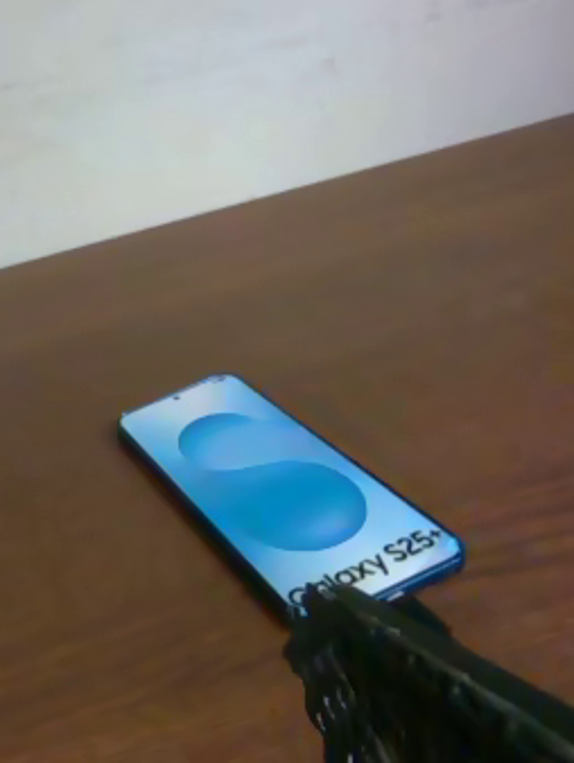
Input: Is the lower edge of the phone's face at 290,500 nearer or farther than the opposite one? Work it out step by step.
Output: Normal (right, down, forward): (-0.03, -0.81, -0.58)
Result: Nearer.
